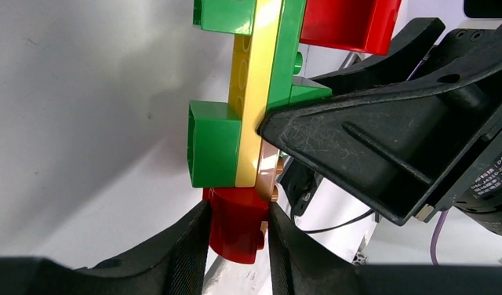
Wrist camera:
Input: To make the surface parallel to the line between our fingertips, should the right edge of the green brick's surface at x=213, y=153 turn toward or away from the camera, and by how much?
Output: Turn it 11 degrees toward the camera.
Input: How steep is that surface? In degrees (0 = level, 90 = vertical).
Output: 42 degrees.
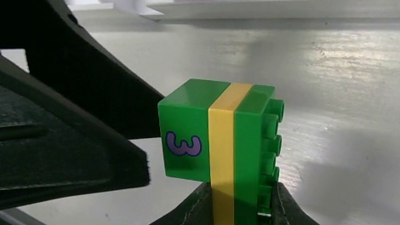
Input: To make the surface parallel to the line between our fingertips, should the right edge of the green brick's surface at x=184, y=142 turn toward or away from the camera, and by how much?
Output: Turn it 9 degrees away from the camera.
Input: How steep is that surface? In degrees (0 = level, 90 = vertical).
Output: 27 degrees.
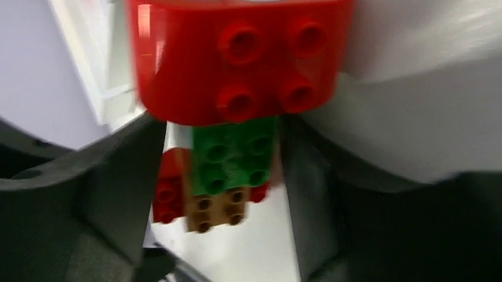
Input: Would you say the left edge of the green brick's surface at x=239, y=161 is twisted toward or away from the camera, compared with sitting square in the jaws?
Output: Toward the camera.
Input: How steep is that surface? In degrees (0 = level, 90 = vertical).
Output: 71 degrees.
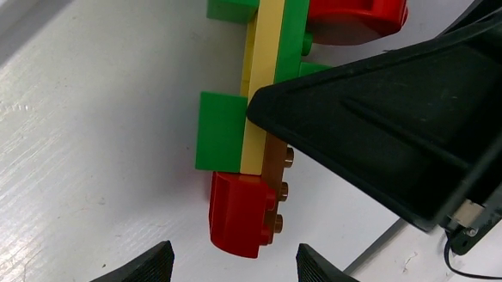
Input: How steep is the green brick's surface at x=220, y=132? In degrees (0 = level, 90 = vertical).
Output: 17 degrees.
